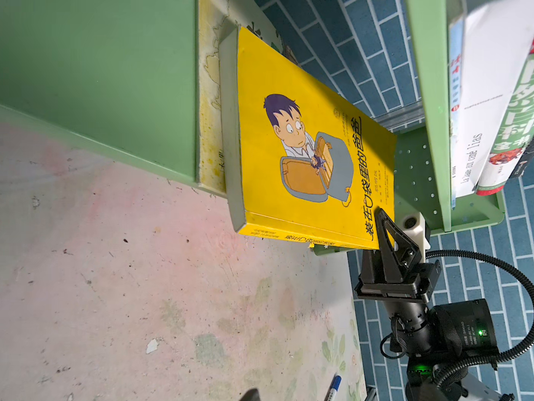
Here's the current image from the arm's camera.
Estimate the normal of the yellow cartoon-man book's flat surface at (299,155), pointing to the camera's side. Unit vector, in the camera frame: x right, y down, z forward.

[0.53, -0.31, -0.79]

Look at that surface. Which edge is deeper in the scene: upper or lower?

upper

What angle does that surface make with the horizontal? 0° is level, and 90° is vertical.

19 degrees

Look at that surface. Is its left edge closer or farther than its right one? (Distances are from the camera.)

closer

